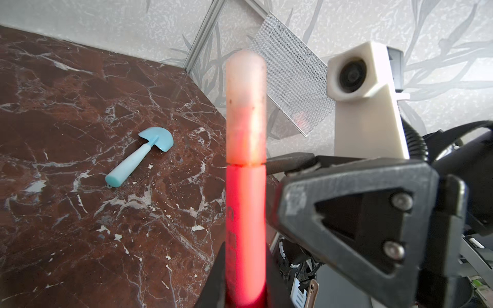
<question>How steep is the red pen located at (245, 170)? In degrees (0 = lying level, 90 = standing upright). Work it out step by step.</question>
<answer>Ends: lower (242, 307); upper (248, 50)
Axis, upper to lower (right, down, forward): (-0.03, 1.00, 0.00)
Up: (0.60, -0.63, -0.48)
Result: 41 deg</answer>
